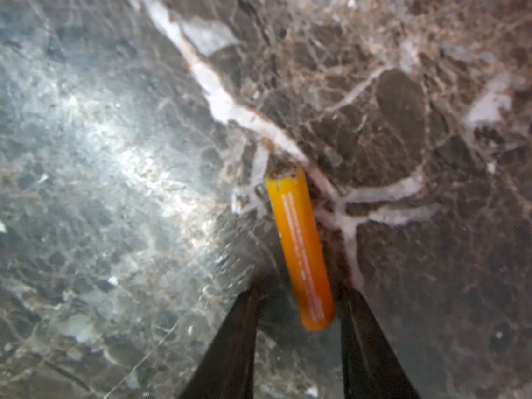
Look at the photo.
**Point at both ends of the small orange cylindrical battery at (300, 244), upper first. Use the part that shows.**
(281, 170) and (322, 328)

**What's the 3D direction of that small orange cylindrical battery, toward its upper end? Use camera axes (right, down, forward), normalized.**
[-0.28, -0.90, -0.34]

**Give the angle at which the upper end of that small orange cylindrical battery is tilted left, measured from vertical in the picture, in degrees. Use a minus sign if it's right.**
15

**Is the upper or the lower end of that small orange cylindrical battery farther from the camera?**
Lower

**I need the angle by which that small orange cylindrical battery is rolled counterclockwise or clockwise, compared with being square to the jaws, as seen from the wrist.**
Counterclockwise by 15 degrees

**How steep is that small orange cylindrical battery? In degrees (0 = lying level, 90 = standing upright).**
3 degrees

